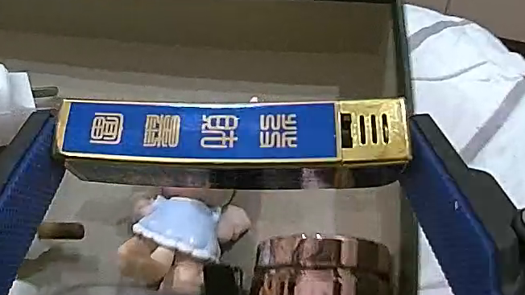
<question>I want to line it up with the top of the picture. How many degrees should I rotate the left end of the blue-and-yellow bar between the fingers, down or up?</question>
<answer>turn it 1 degree up</answer>
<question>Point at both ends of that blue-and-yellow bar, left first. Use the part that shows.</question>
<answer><55, 139> and <409, 135></answer>
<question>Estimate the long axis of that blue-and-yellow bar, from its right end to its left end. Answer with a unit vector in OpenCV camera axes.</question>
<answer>x=-1.00, y=0.02, z=0.05</answer>
